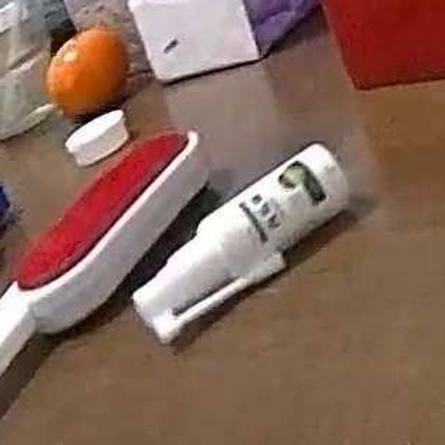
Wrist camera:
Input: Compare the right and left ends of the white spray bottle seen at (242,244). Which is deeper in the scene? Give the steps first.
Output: Ends: right (340,164); left (148,328)
Axis, left to right (right, down, forward): x=0.78, y=-0.60, z=0.19
Result: right
